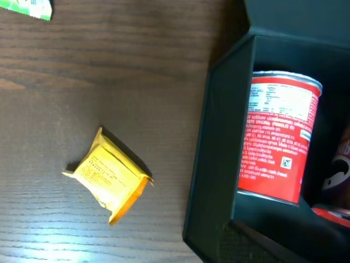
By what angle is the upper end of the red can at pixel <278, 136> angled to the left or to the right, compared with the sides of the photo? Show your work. Ends: upper <290, 70>; lower <266, 198>
Result: To the right by 11°.
